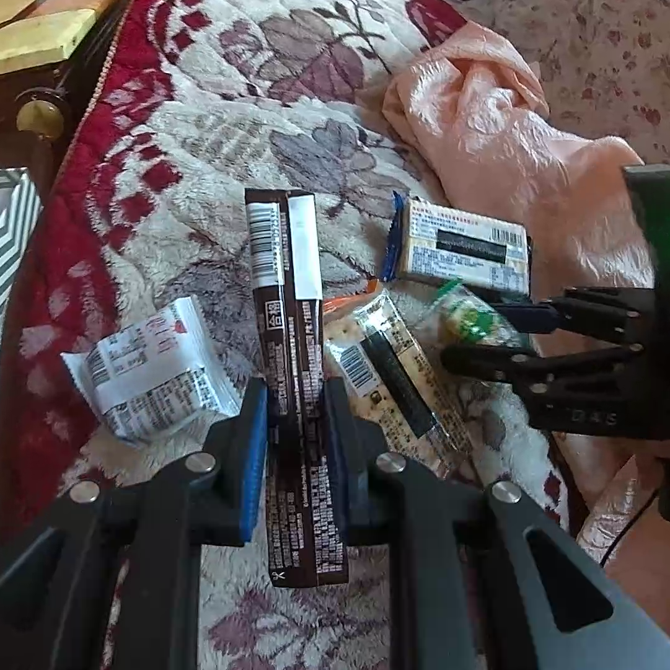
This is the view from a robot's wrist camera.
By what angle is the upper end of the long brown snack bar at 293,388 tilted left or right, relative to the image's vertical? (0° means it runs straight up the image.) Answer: Left by 3°.
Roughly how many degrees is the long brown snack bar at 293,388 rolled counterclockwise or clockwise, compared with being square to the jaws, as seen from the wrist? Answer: Counterclockwise by 4°.
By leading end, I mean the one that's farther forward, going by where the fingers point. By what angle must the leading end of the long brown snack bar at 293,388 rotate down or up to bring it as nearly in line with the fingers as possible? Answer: Turn it down by 59°.
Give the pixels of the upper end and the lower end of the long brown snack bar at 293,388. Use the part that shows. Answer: 281,186 and 305,587
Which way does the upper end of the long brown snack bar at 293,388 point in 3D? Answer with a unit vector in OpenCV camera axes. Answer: (-0.08, -0.98, 0.15)
